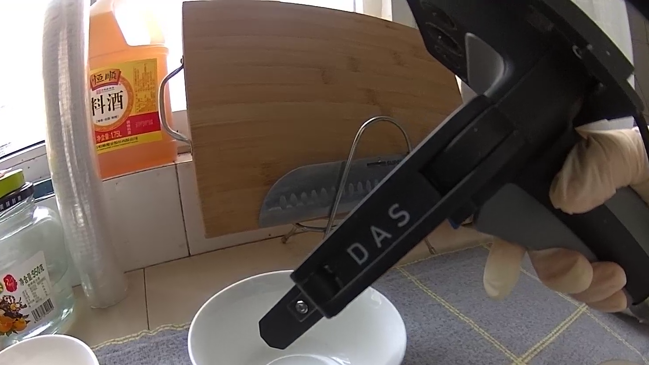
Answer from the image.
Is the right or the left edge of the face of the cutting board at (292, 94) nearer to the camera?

the left edge

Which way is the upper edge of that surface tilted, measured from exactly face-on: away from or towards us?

away from us

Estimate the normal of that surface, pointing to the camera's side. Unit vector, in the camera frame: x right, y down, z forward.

(0.44, -0.19, -0.88)

